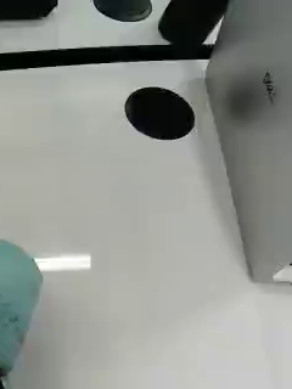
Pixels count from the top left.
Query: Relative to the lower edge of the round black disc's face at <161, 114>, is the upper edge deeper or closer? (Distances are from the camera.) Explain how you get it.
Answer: Normal (right, down, forward): (0.48, -0.53, -0.70)
Result: deeper
